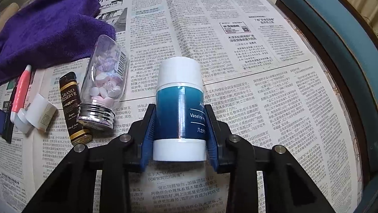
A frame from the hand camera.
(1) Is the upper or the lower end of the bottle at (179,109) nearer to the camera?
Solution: lower
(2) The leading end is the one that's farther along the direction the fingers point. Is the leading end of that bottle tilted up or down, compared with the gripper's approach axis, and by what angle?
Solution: up by 40 degrees
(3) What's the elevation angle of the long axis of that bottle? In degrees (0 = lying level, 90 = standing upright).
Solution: 0 degrees
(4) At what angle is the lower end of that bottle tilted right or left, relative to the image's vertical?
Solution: left by 1 degree
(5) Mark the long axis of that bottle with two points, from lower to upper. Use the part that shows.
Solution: (178,161) and (180,56)
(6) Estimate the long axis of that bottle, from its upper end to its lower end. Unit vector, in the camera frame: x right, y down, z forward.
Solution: (0.01, 0.93, -0.36)
